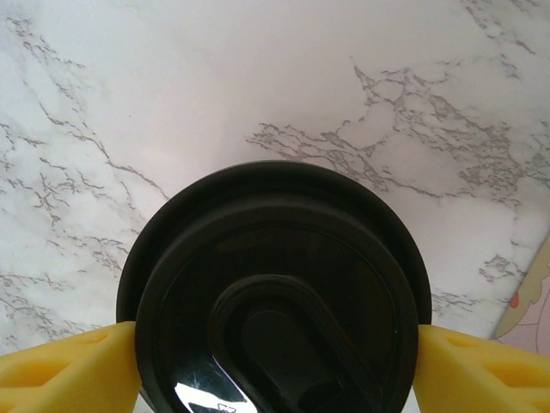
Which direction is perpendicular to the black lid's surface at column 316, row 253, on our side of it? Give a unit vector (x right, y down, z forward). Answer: (-0.03, 0.06, -1.00)
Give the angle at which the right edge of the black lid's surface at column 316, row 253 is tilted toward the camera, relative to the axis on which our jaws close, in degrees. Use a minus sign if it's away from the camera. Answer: 1
